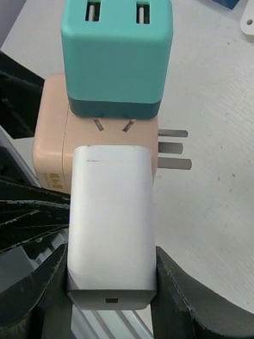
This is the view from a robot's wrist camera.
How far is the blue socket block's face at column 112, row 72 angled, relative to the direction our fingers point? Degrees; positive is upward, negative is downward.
-15
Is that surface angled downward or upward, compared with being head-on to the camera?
Down.
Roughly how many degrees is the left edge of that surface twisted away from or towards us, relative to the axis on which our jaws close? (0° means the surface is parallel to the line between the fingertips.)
Away by 4 degrees.
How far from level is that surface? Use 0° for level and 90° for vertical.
73 degrees.
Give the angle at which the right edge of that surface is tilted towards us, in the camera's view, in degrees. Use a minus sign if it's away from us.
6
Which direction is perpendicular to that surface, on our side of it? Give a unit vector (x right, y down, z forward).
x=-0.05, y=0.84, z=-0.53
